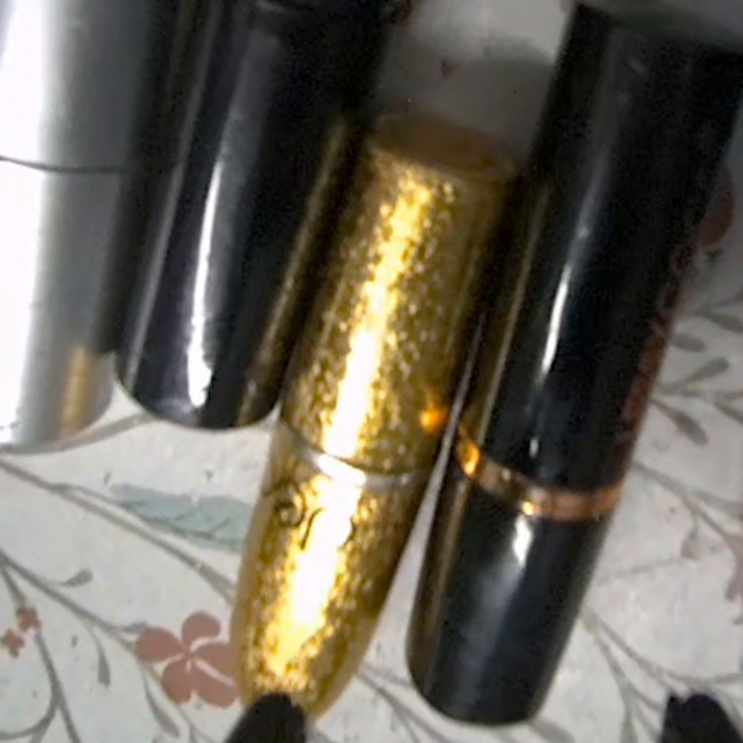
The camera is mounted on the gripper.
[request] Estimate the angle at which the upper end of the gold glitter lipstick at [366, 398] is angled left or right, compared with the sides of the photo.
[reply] Right by 17 degrees
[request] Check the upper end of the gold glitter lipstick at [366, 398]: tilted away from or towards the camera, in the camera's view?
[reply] Towards
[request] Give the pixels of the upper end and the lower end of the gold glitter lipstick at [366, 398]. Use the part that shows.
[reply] [450, 124] and [272, 706]
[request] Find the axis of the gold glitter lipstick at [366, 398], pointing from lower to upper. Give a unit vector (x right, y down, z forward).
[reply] (0.27, -0.84, -0.46)
